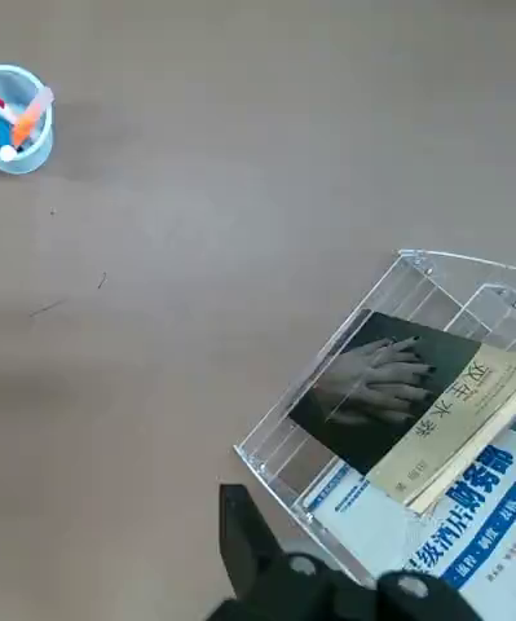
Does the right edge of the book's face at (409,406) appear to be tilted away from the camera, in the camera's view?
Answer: nope
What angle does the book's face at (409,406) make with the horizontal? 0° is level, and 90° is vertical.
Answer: 80°
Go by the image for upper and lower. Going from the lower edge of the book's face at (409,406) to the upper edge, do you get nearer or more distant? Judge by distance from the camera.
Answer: more distant
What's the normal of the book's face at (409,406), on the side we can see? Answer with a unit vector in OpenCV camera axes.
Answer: x=-0.66, y=-0.60, z=-0.46
